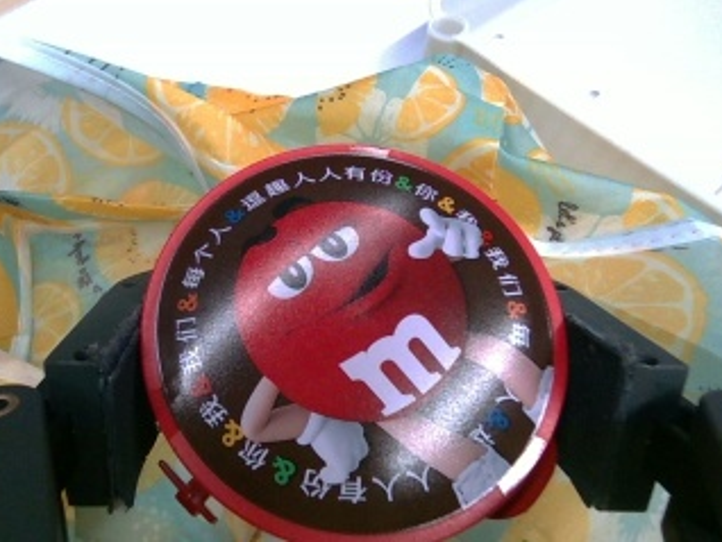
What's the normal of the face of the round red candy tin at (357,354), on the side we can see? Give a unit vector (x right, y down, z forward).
x=0.14, y=-0.39, z=-0.91
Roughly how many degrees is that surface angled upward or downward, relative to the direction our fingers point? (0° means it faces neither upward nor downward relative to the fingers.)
Up by 41 degrees
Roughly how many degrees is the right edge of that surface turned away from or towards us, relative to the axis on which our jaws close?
Away by 1 degree
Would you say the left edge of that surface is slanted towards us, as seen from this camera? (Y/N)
Y
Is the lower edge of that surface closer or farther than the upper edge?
Closer
